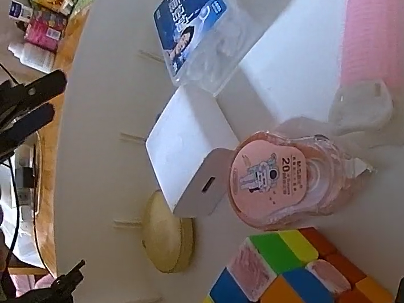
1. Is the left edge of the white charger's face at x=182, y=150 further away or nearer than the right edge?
further away
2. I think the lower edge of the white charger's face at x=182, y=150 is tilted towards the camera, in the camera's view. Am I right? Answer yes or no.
yes
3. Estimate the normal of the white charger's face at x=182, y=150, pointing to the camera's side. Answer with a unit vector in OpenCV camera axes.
[-0.75, -0.16, -0.64]
